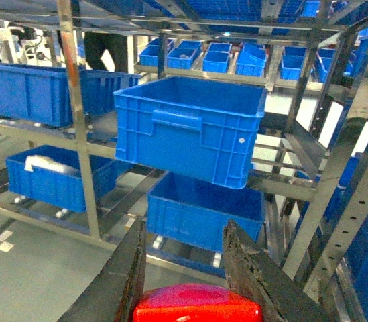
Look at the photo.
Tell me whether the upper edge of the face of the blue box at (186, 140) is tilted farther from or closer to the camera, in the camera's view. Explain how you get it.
Normal (right, down, forward): (-0.29, 0.41, -0.86)
Result: closer to the camera

